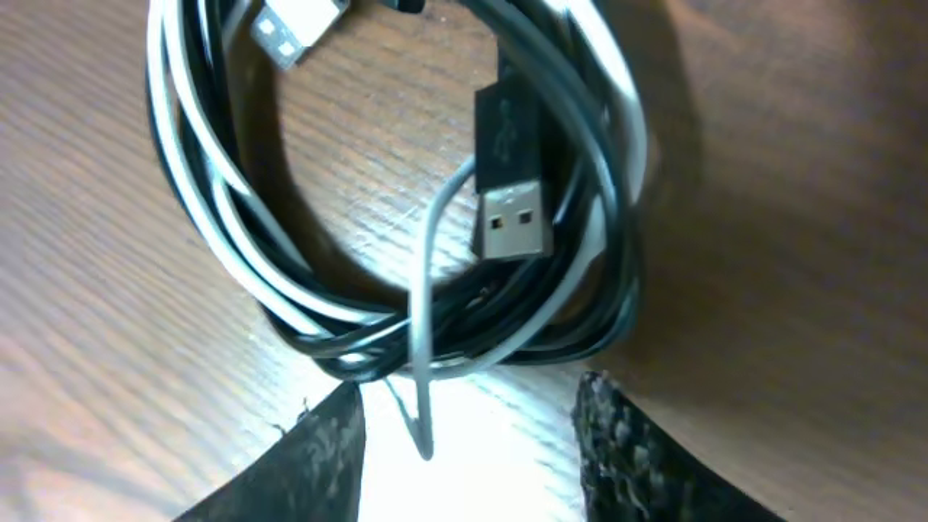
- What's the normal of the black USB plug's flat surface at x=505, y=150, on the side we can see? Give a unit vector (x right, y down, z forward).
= (-0.44, -0.09, -0.89)
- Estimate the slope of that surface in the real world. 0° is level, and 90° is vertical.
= 17 deg
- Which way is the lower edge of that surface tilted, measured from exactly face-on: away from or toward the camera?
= Toward
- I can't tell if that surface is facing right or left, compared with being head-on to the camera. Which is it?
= Left
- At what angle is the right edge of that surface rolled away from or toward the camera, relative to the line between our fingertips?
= 26 deg toward
